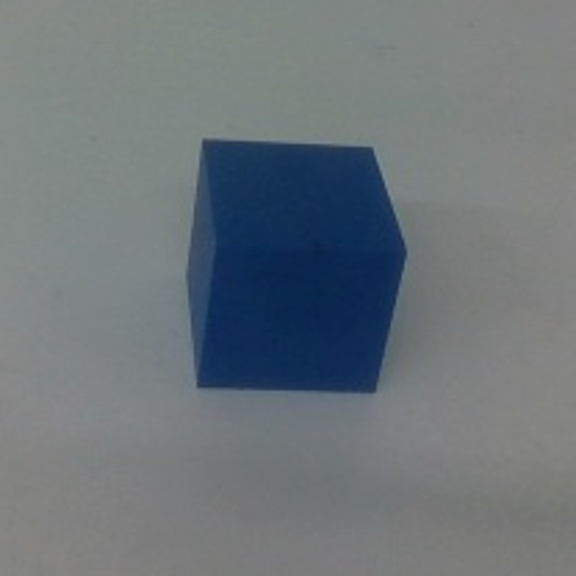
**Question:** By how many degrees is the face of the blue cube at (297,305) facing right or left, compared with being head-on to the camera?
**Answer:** 7° right

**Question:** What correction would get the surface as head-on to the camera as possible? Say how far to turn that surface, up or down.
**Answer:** turn it 46° up

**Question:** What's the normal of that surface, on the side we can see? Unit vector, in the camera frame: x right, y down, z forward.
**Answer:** [0.08, 0.71, -0.70]

